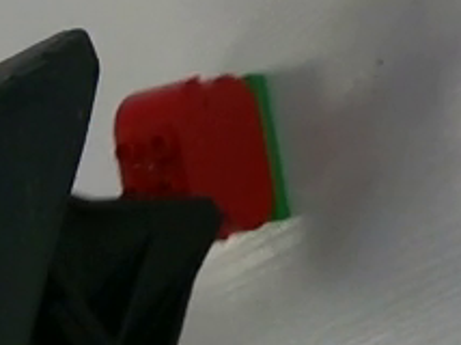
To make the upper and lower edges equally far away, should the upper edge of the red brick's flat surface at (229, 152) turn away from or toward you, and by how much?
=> turn it toward me by 5 degrees
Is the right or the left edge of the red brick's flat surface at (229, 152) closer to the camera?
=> the left edge
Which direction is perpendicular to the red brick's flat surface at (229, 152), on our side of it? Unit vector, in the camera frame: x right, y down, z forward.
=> [0.77, -0.05, -0.64]
